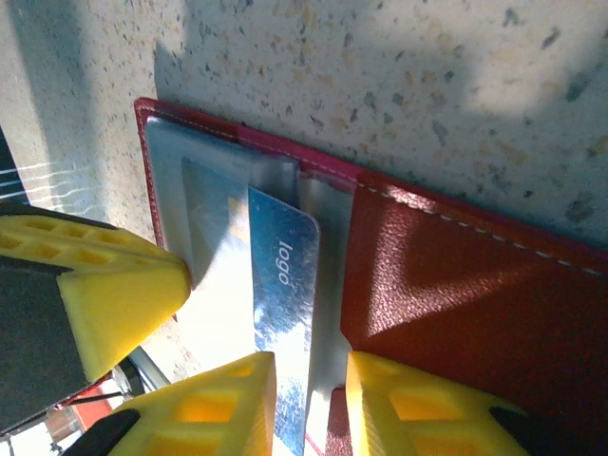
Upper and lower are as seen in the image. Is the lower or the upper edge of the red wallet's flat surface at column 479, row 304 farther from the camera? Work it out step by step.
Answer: Normal (right, down, forward): (-0.68, 0.32, -0.66)
Result: The lower edge
